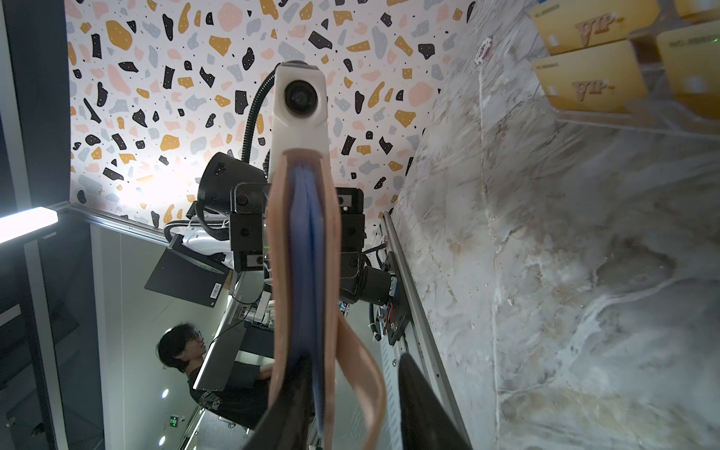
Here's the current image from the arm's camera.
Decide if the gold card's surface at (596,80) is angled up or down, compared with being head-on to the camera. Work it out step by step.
Normal (right, down, forward): x=-0.78, y=0.57, z=0.27
Result: down
